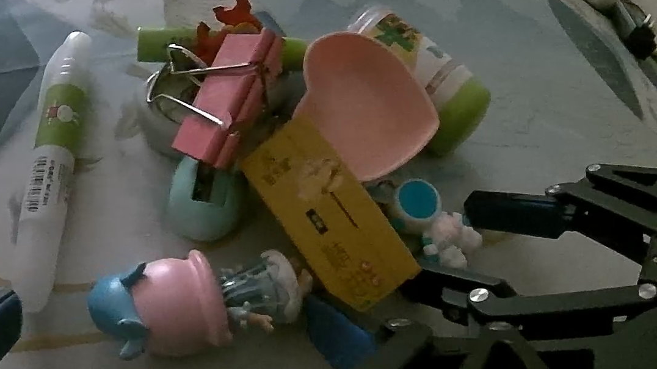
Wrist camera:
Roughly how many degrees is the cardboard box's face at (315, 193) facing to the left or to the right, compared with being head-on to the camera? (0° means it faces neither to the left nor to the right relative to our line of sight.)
To the right by 6°
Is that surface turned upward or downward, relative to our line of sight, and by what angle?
Upward by 13°
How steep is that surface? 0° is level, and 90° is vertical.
23°
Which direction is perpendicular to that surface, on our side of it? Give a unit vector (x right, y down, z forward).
x=0.12, y=-0.24, z=-0.96
